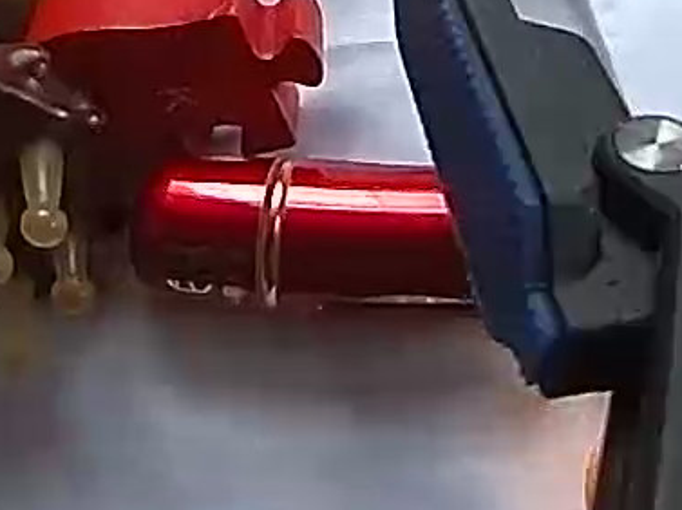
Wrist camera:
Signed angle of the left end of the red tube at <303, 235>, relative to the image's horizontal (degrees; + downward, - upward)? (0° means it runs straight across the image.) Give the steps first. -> Ends: left <132, 219>; right <475, 240>
Result: -4
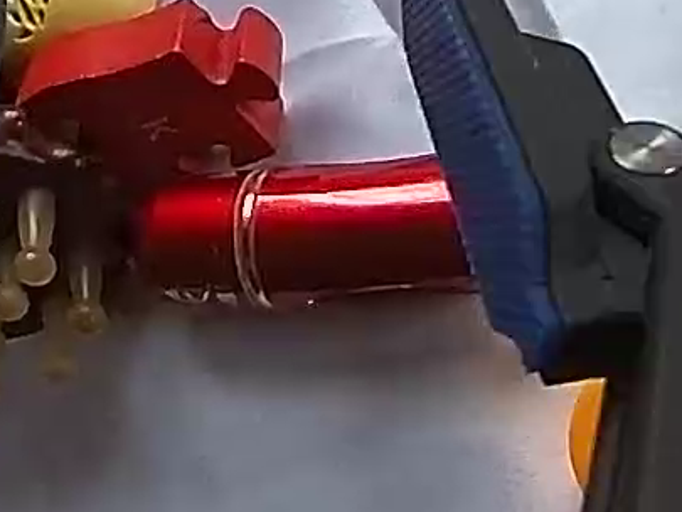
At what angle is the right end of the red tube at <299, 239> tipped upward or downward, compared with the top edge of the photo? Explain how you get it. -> Ends: right <465, 217>; left <131, 250>
Result: Up by 6°.
